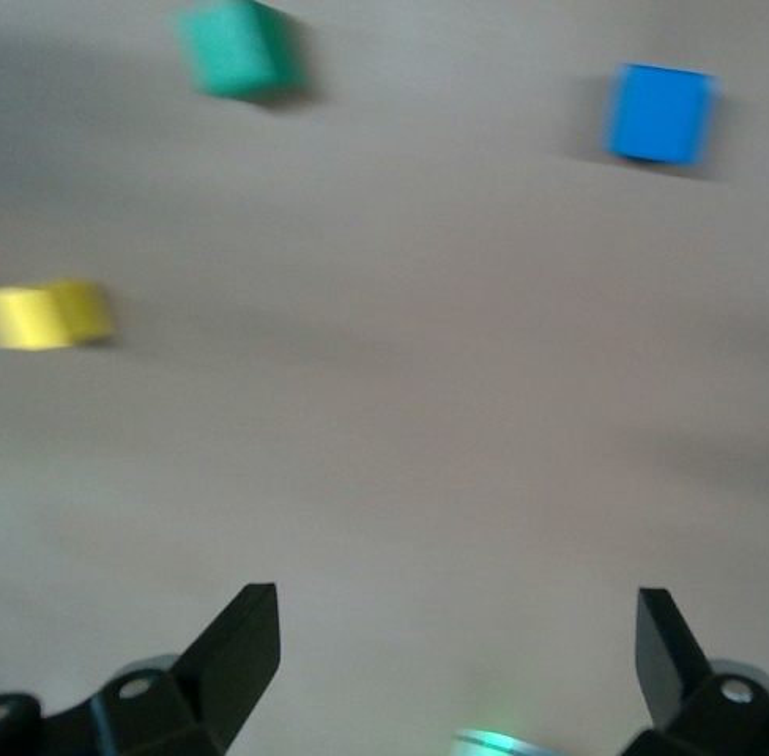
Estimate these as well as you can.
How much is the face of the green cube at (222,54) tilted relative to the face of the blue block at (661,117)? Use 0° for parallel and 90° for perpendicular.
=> 3 degrees.
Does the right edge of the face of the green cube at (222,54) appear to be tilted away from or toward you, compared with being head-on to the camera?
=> Toward me.
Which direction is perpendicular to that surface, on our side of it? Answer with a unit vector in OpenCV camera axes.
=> (-0.41, 0.32, -0.85)
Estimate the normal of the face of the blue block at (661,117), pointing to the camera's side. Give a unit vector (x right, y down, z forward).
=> (-0.37, 0.35, -0.86)
